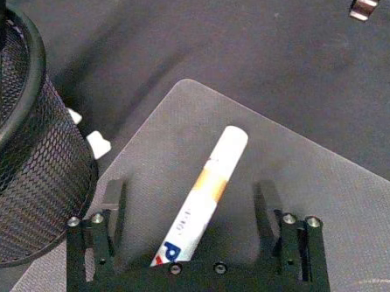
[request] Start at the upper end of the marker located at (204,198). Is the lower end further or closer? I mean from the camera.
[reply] closer
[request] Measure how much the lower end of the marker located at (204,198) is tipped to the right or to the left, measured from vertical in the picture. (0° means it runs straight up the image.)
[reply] 27° left
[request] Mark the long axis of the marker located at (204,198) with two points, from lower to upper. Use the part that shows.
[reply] (165,275) and (239,128)
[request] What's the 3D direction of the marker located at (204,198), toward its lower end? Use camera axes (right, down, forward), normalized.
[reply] (-0.45, 0.77, -0.45)
